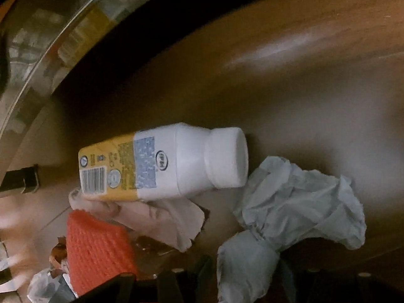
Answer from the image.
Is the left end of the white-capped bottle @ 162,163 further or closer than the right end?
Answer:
further
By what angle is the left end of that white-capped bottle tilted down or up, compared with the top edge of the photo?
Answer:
down by 8 deg
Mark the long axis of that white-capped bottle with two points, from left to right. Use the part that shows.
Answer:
79,177 and 247,154
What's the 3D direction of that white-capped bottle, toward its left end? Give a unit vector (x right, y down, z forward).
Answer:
[-0.93, 0.10, 0.35]
